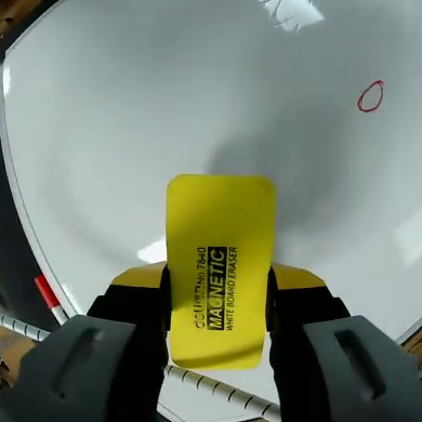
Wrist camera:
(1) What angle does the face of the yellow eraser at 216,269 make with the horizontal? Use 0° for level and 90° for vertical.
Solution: 6°
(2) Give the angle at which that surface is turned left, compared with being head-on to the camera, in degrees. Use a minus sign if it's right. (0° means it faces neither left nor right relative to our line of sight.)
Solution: 0
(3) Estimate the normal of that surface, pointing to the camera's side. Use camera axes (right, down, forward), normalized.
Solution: (-0.03, 0.04, -1.00)
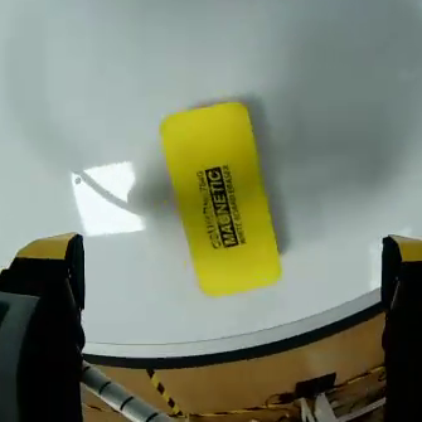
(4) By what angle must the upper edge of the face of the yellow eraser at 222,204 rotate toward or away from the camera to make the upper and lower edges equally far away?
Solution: Turn it away from the camera by 13°
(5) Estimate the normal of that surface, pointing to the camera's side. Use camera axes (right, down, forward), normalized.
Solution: (0.01, 0.25, -0.97)
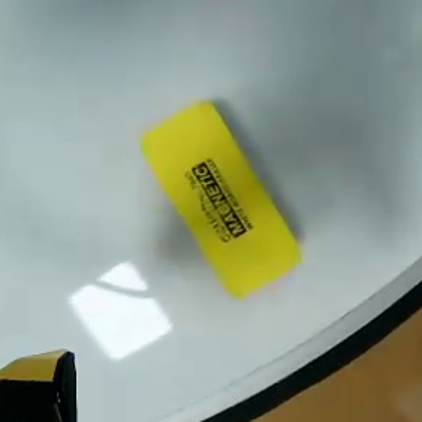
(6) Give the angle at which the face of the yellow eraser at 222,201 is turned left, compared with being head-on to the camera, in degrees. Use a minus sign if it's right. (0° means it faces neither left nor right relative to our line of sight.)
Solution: -3
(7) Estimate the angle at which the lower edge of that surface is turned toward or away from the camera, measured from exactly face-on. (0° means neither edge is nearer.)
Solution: Toward the camera by 1°
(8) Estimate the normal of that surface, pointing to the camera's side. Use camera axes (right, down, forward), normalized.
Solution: (0.02, 0.01, -1.00)
